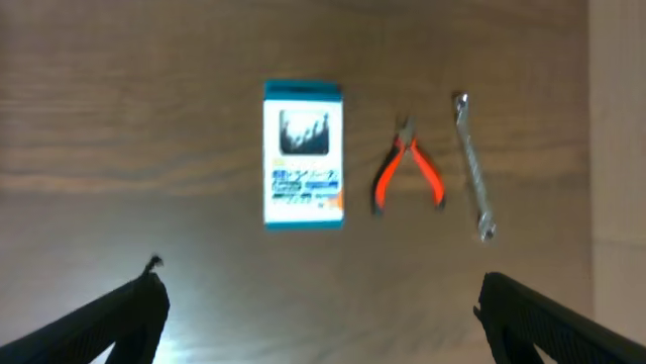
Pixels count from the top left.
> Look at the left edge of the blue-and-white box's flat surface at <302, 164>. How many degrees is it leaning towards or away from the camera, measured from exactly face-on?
Towards by 6 degrees
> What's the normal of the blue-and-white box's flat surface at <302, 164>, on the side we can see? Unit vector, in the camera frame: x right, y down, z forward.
[0.17, 0.00, -0.99]
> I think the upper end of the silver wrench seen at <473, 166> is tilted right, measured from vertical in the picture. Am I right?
No
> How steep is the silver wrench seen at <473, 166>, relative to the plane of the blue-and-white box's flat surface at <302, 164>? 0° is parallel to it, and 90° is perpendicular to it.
4 degrees
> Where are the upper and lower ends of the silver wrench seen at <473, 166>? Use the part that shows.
<454, 95> and <492, 240>
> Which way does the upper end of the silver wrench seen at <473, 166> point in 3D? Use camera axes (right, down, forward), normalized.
[-0.24, -0.97, 0.03]
